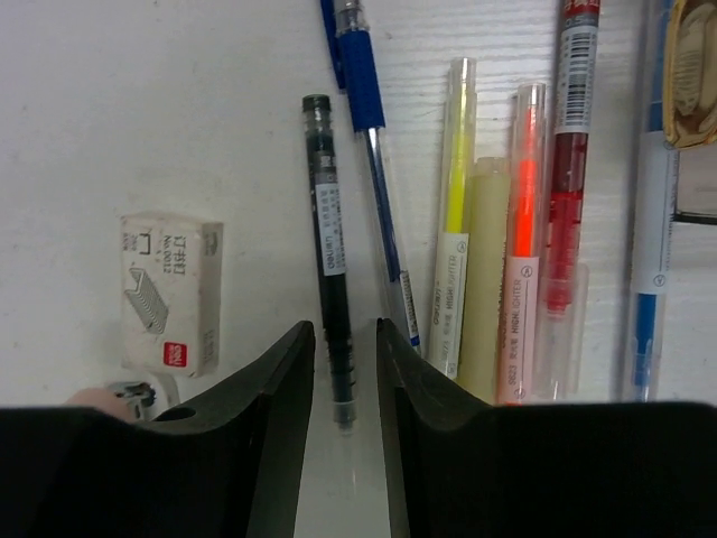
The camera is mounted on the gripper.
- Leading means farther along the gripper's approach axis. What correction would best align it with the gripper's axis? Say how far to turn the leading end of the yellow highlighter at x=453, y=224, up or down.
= turn it down by 48°
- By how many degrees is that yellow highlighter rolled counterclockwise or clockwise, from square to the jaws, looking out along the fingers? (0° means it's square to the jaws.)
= clockwise by 4°
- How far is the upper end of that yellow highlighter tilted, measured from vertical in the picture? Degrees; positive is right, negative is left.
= 3
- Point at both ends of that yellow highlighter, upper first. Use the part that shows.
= x=463, y=59 and x=443, y=377
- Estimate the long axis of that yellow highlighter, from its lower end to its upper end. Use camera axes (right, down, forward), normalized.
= [0.03, -0.99, -0.13]
